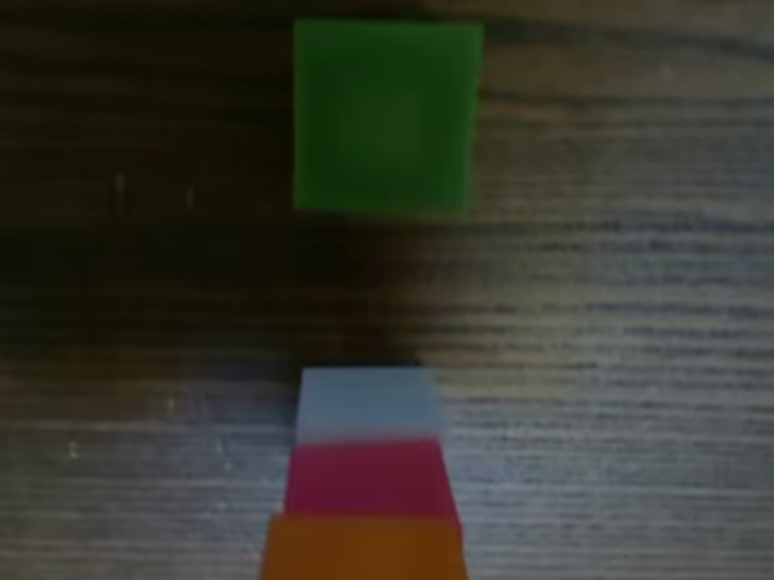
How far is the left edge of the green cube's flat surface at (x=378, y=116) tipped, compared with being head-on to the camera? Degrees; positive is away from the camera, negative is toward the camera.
-4
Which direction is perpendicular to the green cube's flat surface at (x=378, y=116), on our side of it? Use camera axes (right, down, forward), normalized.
(0.08, 0.26, -0.96)
